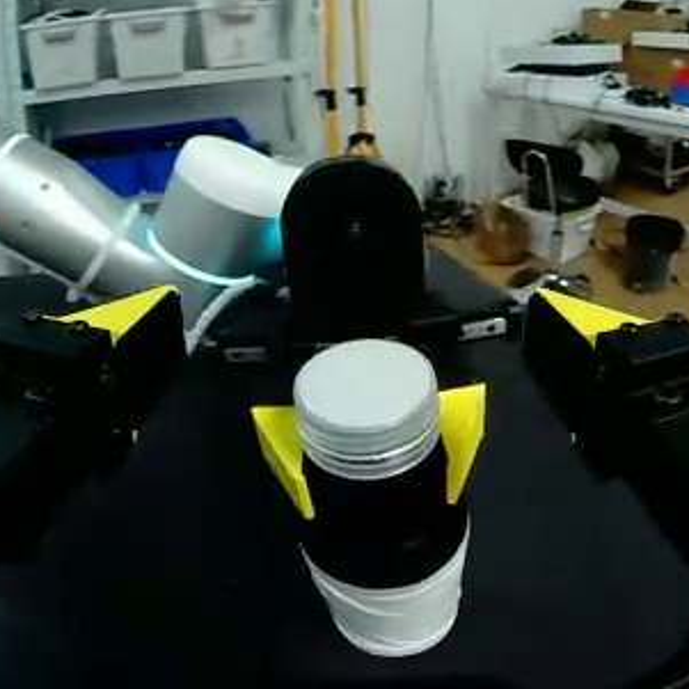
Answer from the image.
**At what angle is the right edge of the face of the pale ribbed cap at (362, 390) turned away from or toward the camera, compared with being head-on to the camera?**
7 degrees toward the camera

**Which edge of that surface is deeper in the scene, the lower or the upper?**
the upper edge

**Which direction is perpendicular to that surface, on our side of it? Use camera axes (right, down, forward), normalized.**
x=-0.11, y=-0.72, z=-0.68

